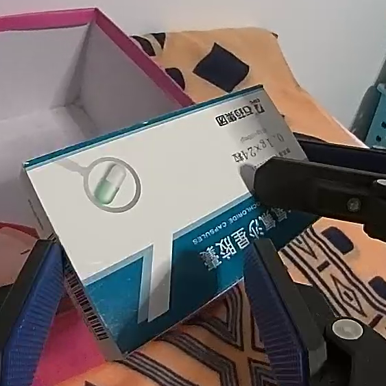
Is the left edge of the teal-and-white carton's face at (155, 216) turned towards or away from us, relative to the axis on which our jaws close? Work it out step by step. Normal (right, down, forward): x=0.47, y=-0.36, z=-0.80
Line between the fingertips: x=0.99, y=0.00, z=0.10
Result: Towards us
